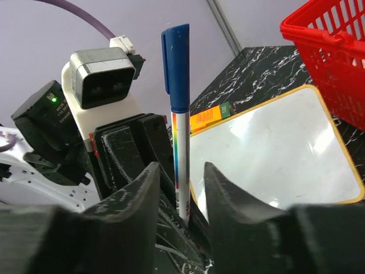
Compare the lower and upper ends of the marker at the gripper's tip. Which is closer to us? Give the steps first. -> Ends: upper 175,24; lower 184,225
Axis, lower to upper (right, down, forward): [-0.04, -0.86, -0.52]
Result: upper
